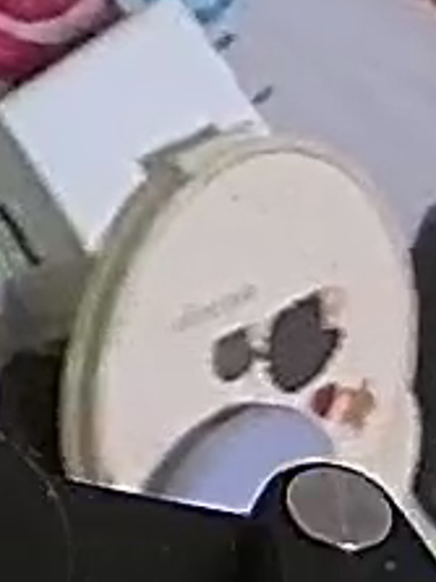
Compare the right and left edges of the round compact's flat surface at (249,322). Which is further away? right
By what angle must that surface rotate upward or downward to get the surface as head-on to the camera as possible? turn it 2° up
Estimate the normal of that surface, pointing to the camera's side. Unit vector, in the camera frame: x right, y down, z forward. x=0.68, y=0.01, z=-0.74
